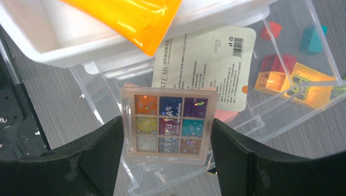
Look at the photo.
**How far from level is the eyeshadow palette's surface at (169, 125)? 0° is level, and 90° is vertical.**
22 degrees.

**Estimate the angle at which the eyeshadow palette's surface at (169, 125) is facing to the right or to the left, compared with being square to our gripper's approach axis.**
1 degree left.

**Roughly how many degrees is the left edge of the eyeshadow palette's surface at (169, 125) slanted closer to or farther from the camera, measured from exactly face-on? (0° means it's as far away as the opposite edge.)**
2 degrees farther.

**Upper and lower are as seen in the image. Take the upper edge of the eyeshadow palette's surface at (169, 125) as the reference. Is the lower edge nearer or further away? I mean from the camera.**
Further away.

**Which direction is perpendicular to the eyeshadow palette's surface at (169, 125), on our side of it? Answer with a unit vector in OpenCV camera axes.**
x=-0.01, y=0.42, z=-0.91

